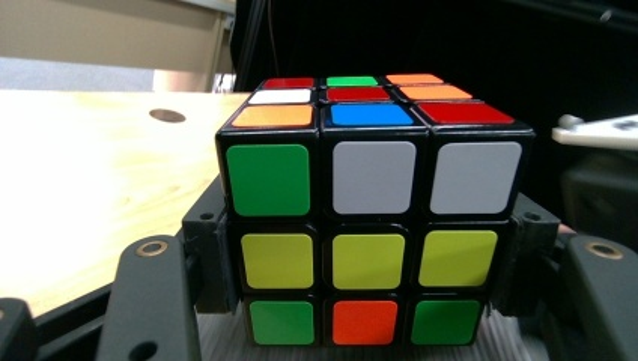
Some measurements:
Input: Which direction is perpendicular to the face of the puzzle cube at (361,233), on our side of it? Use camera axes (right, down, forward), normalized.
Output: x=-0.02, y=0.41, z=-0.91
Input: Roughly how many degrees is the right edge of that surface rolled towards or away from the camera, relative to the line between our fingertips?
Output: 1° towards
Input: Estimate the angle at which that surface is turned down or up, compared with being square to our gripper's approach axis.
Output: 6° down
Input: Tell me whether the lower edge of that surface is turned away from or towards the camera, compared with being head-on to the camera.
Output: away
